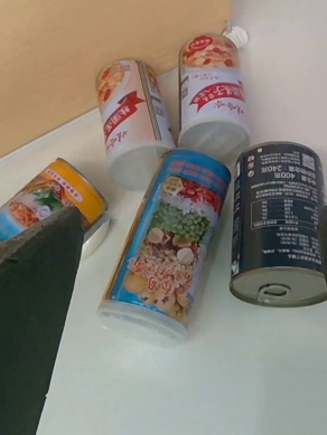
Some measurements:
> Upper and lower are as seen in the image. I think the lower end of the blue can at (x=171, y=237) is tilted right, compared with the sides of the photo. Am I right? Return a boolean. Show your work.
Ends: lower (x=138, y=326); upper (x=201, y=154)
Result: False
